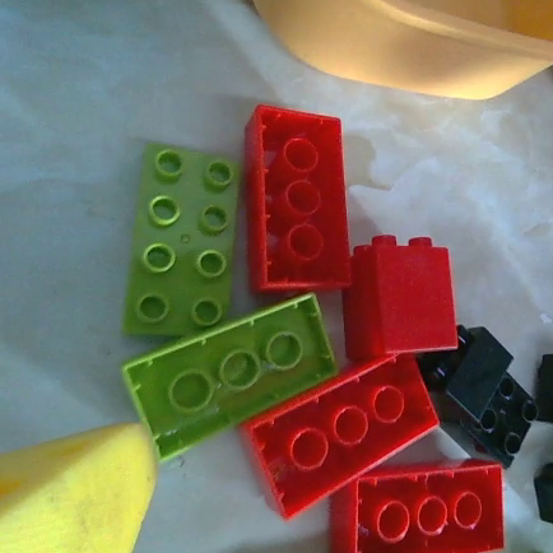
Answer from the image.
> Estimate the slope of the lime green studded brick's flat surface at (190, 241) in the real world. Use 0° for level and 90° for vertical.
2°
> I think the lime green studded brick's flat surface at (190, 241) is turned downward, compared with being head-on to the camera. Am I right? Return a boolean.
false
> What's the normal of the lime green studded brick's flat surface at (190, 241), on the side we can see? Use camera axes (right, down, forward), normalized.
(0.26, -0.19, -0.95)
